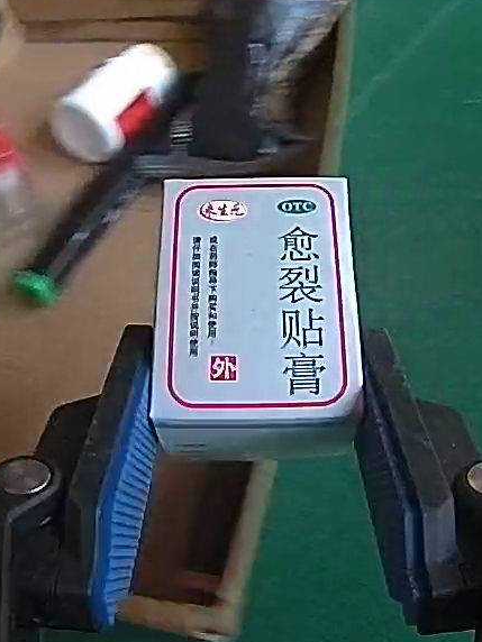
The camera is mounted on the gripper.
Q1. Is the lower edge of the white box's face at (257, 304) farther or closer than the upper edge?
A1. closer

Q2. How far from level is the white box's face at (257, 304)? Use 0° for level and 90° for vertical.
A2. 12°

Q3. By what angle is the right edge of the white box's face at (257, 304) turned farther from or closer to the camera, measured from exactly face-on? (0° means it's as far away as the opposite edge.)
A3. 2° closer to the camera

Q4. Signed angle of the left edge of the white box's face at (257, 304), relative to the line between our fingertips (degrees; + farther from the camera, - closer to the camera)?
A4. 3

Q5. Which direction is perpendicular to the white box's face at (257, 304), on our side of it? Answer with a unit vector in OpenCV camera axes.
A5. x=-0.05, y=-0.45, z=-0.89

